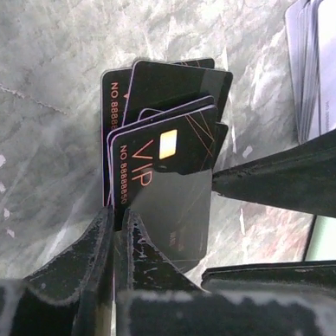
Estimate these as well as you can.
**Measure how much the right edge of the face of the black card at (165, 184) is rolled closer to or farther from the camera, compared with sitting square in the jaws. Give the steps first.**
Normal (right, down, forward): (0.63, 0.36, -0.69)
Line between the fingertips: (1.00, 0.01, 0.08)
Result: 35° farther

